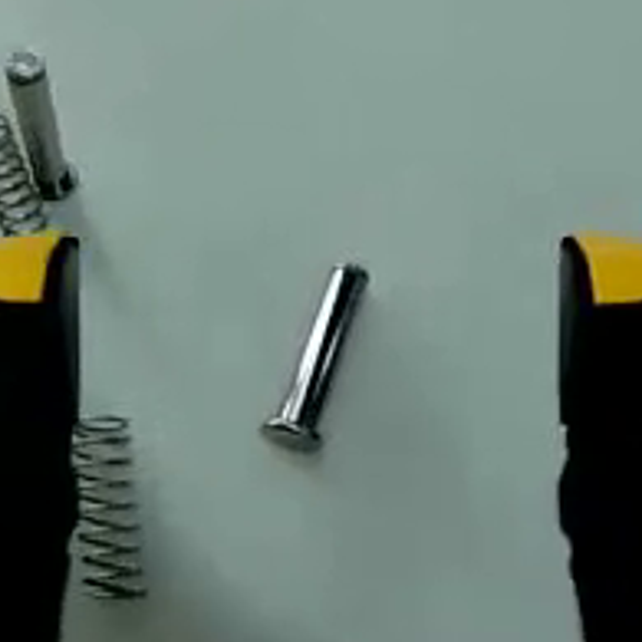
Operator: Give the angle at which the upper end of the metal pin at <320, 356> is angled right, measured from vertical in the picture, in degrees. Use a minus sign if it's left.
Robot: 19
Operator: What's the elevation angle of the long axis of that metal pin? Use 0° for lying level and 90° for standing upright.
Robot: 3 degrees
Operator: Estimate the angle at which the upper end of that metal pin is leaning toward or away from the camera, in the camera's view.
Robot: away by 25 degrees
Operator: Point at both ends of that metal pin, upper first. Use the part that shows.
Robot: <352, 263> and <287, 447>
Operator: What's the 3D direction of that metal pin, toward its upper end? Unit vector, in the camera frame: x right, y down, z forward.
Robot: (0.28, -0.85, 0.45)
